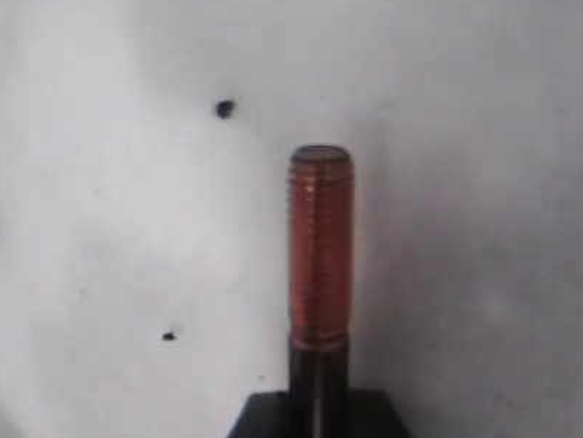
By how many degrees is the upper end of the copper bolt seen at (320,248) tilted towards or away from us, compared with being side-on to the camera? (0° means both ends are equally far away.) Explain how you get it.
Ends: upper (320,146); lower (320,350)
Axis, lower to upper (right, down, forward): [-0.01, -0.96, -0.28]
Result: 19 deg towards us
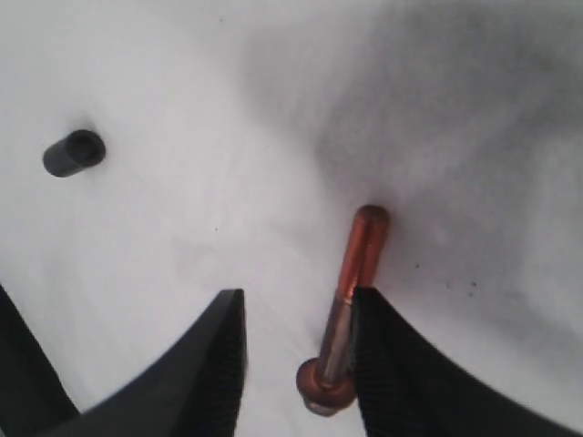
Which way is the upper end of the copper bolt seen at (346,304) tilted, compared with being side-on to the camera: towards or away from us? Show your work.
Ends: upper (373,205); lower (317,413)
Axis, lower to upper (right, down, forward): [0.16, -0.87, -0.47]
Result: towards us
